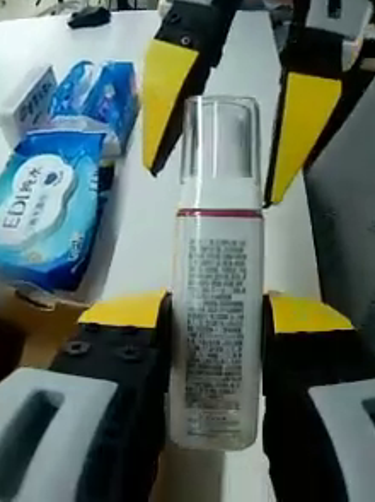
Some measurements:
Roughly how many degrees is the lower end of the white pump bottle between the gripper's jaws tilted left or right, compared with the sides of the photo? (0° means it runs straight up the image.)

2 degrees left

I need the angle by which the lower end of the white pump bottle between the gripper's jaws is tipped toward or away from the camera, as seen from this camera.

2 degrees toward

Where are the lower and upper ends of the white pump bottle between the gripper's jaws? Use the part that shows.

(x=212, y=451) and (x=222, y=95)

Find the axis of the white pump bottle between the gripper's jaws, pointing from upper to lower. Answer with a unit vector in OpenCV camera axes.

[-0.05, 0.99, -0.09]

